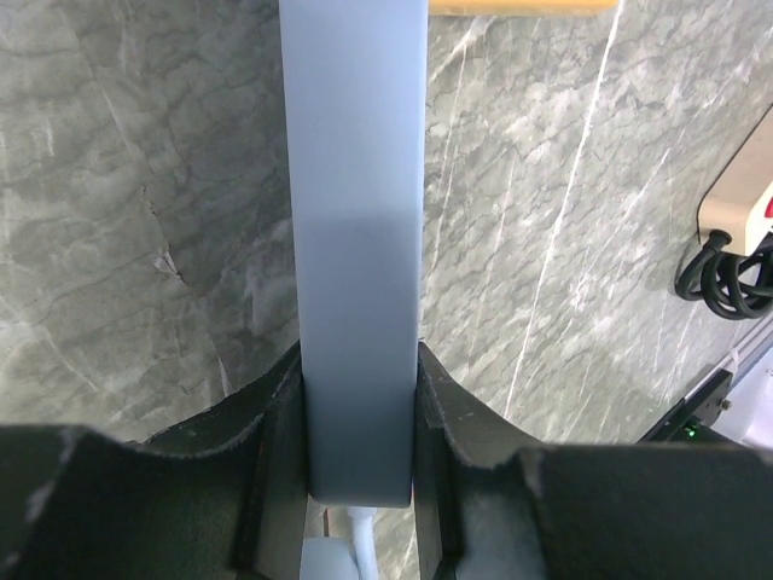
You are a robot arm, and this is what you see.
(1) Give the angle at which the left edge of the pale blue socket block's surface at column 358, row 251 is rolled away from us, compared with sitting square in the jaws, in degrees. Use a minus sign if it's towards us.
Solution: -1
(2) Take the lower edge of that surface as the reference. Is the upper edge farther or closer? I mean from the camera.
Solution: closer
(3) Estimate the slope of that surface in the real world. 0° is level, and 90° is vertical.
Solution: 35°
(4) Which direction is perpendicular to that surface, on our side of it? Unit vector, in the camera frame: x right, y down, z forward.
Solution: x=0.01, y=0.34, z=-0.94
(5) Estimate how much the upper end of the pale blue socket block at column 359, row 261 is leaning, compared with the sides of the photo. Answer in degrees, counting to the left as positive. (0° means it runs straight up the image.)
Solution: 2
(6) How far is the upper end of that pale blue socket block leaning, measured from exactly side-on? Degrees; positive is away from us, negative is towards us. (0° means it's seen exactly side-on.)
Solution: -21
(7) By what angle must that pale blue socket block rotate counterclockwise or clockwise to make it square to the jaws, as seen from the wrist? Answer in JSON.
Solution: {"turn": "CW", "degrees": 1}
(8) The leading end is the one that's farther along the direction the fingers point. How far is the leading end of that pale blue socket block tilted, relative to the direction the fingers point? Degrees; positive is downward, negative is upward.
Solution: -60
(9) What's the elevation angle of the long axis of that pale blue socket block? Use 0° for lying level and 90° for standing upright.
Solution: 5°
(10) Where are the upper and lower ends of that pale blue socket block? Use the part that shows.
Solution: column 351, row 0 and column 367, row 506
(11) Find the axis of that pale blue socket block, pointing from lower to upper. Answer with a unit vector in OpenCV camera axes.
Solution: x=-0.01, y=-0.94, z=-0.34
